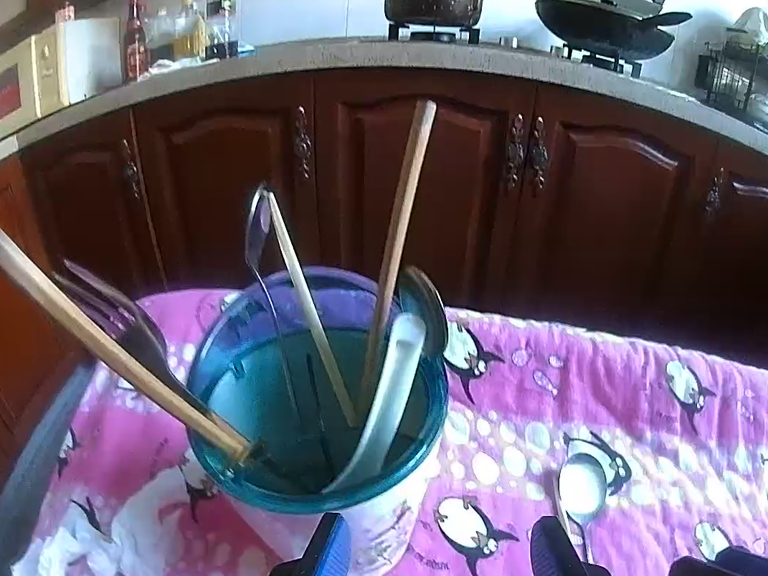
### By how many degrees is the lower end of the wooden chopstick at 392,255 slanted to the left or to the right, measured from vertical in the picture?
Left by 12°

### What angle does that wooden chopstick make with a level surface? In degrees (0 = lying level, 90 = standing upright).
66°

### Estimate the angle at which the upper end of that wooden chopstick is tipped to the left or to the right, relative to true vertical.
Right by 11°

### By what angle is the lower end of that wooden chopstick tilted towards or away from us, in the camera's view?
Away by 4°

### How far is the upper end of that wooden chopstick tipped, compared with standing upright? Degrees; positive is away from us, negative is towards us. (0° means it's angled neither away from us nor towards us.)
22

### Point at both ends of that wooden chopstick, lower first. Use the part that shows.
362,414 and 428,99

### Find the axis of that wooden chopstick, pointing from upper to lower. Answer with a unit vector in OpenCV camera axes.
[-0.18, 0.97, 0.14]

